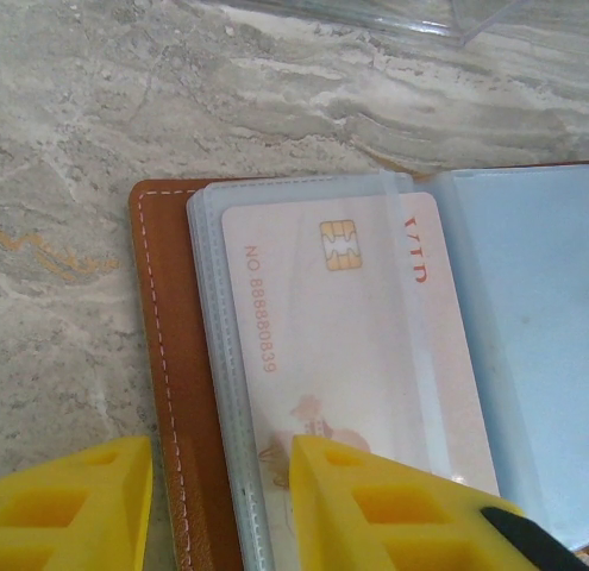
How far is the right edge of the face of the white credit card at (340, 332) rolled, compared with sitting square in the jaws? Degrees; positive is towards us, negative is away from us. -12
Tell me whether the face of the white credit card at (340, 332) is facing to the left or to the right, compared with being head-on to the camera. Right
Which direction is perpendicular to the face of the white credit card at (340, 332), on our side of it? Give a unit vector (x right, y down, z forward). [0.35, -0.17, -0.92]
